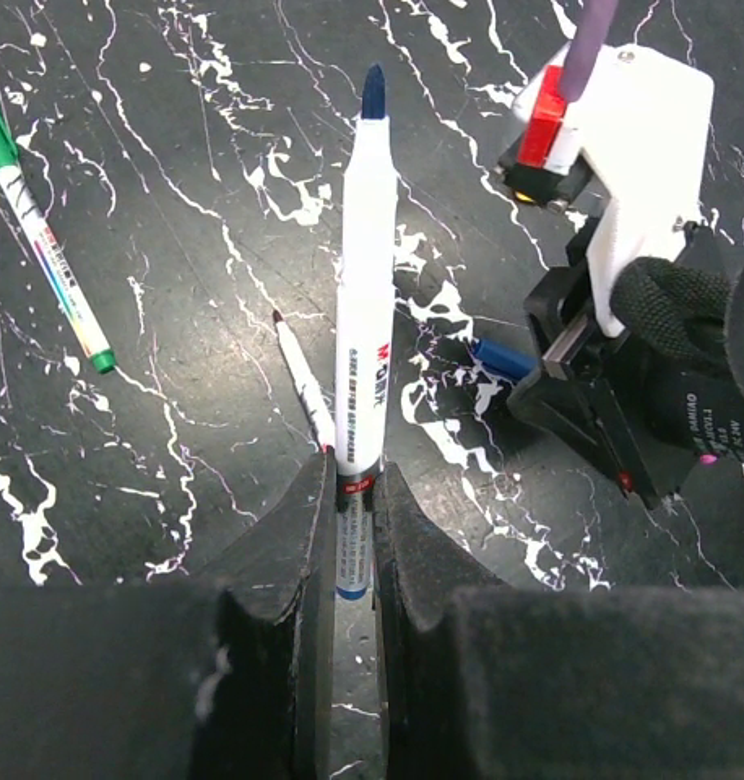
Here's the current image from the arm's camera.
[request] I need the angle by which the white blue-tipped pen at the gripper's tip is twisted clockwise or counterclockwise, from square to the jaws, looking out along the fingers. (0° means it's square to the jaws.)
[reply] 3 degrees clockwise.
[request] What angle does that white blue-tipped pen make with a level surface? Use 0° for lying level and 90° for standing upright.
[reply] 41 degrees.
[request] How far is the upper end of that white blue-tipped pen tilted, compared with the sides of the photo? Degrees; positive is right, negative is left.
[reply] 3
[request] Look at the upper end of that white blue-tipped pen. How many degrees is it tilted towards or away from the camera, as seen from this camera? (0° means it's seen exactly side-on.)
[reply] 41 degrees towards.
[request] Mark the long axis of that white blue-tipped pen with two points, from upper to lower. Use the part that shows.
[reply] (x=380, y=65) and (x=349, y=598)
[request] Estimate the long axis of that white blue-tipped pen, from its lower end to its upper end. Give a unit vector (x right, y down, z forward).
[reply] (0.05, -0.78, -0.62)
